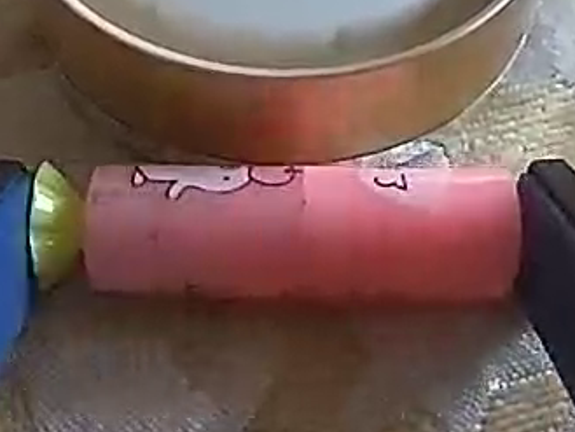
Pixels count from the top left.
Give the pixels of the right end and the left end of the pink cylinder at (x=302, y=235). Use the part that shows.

(x=520, y=229) and (x=84, y=233)

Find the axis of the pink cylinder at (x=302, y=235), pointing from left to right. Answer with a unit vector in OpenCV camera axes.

x=0.99, y=-0.01, z=-0.11

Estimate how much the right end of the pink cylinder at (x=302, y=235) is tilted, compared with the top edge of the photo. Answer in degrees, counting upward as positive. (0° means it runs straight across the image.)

0

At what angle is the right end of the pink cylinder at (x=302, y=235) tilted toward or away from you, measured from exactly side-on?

6° toward.

